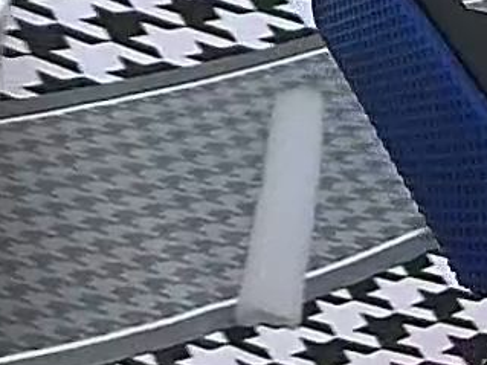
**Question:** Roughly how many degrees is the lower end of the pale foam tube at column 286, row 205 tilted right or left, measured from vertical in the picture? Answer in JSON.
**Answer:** {"direction": "left", "degrees": 9}

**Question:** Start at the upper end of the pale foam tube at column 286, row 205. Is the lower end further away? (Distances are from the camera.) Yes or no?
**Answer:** no

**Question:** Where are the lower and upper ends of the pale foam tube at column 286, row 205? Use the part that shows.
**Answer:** column 264, row 323 and column 303, row 85

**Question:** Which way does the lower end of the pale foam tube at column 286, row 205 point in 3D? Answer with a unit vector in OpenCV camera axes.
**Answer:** x=-0.12, y=0.77, z=-0.62

